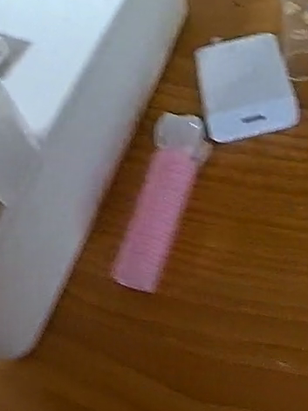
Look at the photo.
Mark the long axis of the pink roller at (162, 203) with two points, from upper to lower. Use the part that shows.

(192, 116) and (131, 288)

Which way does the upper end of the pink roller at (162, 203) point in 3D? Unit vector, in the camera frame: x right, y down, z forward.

(0.32, -0.89, 0.32)

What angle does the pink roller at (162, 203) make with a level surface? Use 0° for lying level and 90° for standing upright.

3°.

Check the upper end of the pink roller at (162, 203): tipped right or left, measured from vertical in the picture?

Right.

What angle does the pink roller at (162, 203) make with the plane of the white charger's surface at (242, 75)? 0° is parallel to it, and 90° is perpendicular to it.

1°.

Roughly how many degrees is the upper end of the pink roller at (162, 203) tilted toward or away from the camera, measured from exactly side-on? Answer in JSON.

{"direction": "away", "degrees": 20}

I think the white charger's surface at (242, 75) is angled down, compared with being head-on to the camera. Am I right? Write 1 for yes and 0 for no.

0

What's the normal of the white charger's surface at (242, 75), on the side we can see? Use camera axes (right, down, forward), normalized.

(-0.26, -0.42, -0.87)

